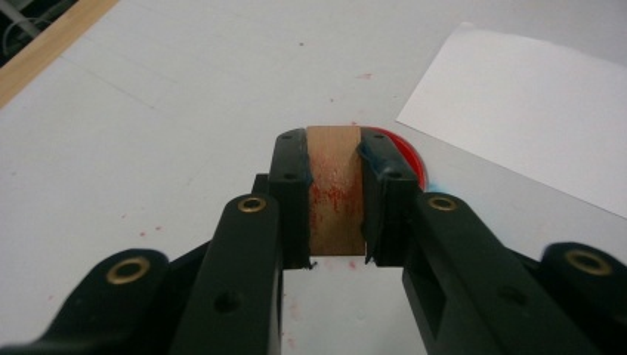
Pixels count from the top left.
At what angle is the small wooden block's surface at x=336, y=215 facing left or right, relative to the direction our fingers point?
2 degrees right
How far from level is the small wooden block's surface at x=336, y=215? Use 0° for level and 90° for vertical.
26 degrees
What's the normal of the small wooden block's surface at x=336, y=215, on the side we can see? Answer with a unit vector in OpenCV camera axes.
(0.03, -0.03, -1.00)
